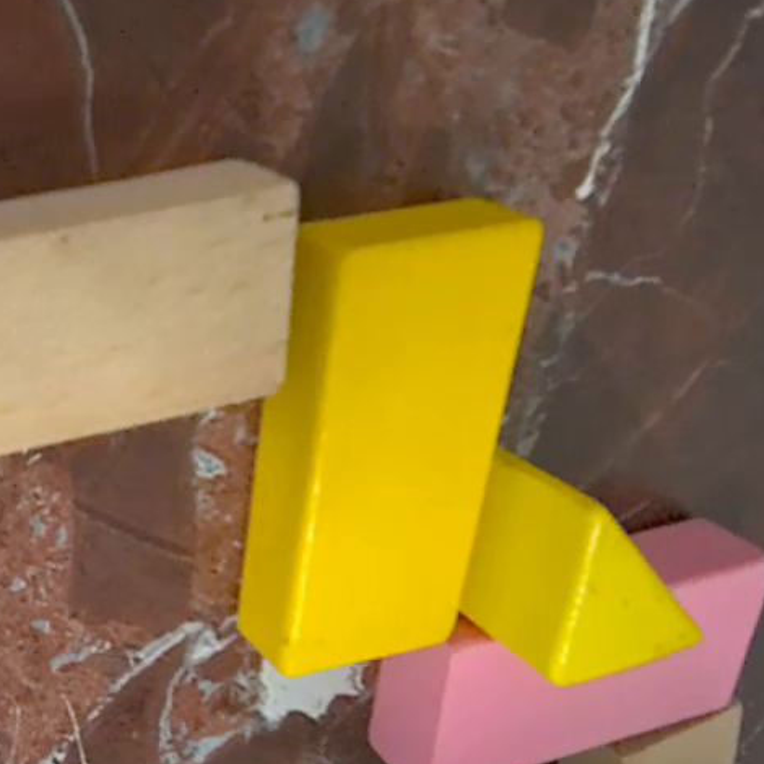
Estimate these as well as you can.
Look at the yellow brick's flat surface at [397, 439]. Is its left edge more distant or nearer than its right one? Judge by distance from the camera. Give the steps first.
Normal (right, down, forward): (0.58, 0.36, -0.73)
Result: nearer
